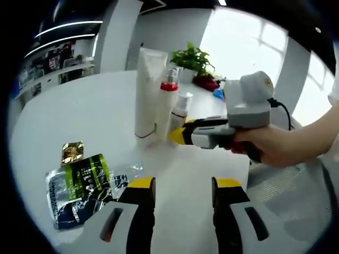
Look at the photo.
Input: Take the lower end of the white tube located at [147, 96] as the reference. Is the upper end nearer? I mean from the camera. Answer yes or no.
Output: yes
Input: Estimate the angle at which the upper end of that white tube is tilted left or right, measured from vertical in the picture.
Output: 7° right
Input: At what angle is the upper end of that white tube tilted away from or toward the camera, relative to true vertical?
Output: 2° away
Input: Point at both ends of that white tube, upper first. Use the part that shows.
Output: [155, 49] and [144, 145]
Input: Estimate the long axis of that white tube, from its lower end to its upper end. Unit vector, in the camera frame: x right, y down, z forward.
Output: (0.17, -0.82, -0.54)
